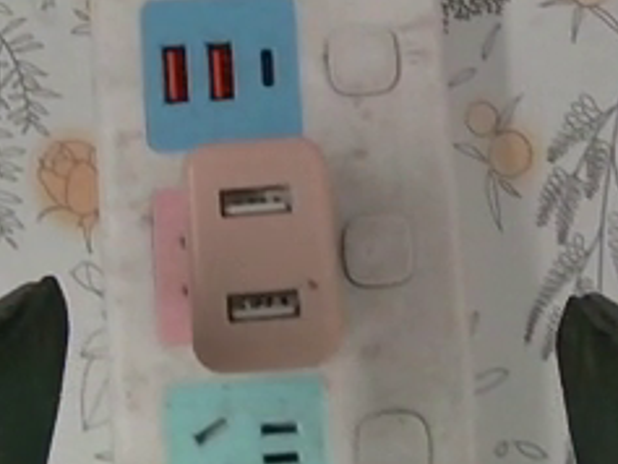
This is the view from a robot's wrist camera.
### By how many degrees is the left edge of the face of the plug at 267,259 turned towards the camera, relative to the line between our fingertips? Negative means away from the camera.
2

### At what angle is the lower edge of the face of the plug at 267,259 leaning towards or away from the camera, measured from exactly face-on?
2° towards

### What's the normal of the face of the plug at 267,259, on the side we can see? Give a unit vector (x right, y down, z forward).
(0.03, -0.06, -1.00)

